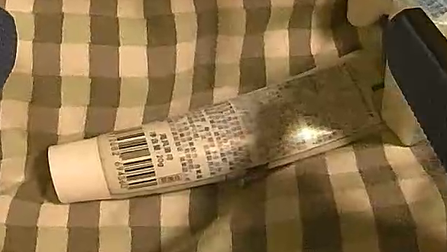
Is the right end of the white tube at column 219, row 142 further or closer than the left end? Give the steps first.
Ends: right column 380, row 81; left column 52, row 182
Axis, left to right (right, down, forward): [0.93, -0.30, 0.22]
Result: further

